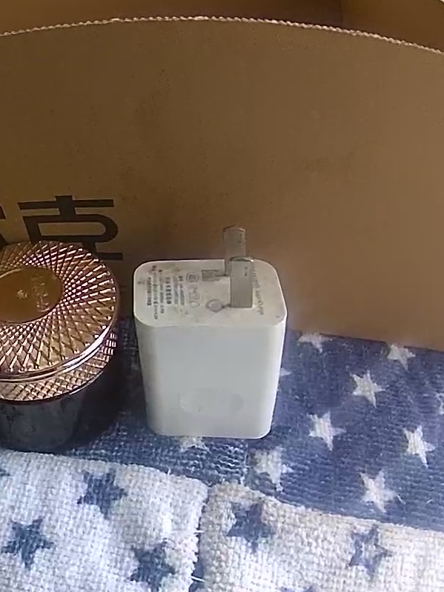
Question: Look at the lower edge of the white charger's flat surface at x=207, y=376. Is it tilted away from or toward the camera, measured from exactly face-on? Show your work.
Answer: Normal (right, down, forward): (0.09, 0.64, -0.77)
Result: Away from the camera.

